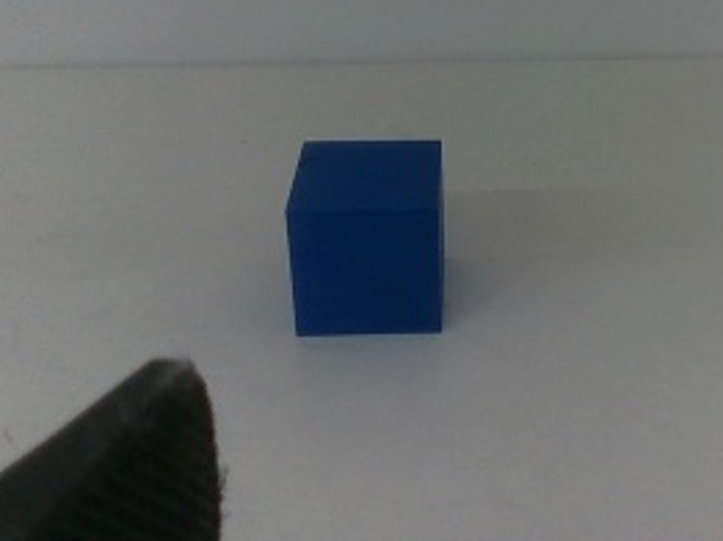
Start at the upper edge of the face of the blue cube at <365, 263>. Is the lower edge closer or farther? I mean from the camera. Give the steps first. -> Normal (right, down, forward): x=-0.02, y=0.55, z=-0.83
Result: Farther
